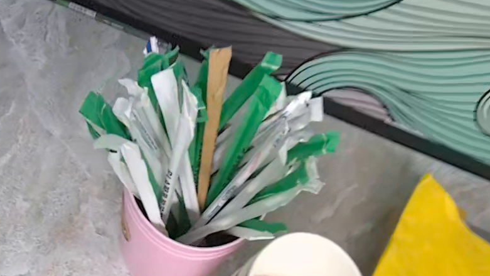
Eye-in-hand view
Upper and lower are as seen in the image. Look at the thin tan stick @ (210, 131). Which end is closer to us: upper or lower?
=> Upper
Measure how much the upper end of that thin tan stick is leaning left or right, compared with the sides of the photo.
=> Right by 7°
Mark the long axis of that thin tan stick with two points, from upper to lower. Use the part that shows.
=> (221, 46) and (201, 209)
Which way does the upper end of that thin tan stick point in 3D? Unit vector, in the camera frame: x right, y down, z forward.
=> x=0.16, y=-0.81, z=-0.56
